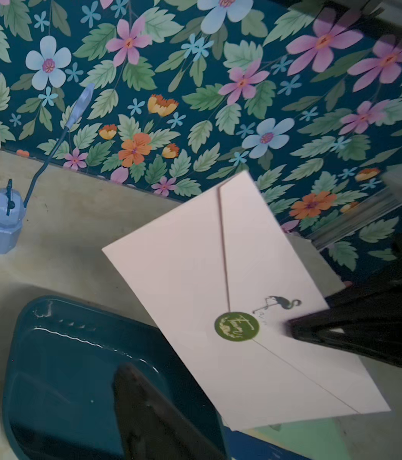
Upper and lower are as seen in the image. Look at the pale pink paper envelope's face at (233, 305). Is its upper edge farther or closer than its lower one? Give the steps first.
Normal (right, down, forward): (0.23, 0.47, -0.85)
Result: closer

